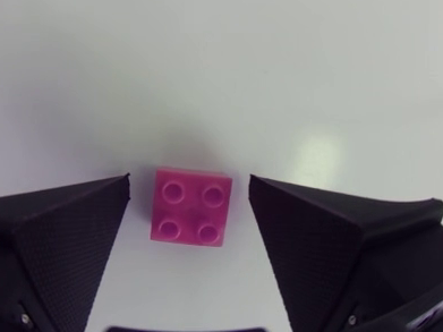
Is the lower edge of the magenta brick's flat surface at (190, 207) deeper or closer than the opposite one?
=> deeper
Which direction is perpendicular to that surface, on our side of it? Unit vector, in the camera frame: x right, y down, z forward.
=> [0.13, 0.09, -0.99]
